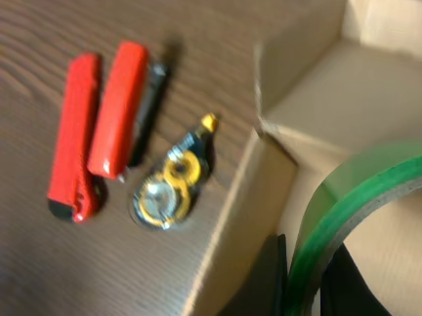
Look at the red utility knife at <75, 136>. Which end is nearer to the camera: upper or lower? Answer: The lower end
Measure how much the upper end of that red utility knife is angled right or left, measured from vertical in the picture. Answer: 6° right
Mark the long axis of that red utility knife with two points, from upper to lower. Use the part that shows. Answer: <84, 52> and <66, 222>
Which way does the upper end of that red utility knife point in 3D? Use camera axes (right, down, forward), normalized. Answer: (-0.02, -0.97, 0.24)
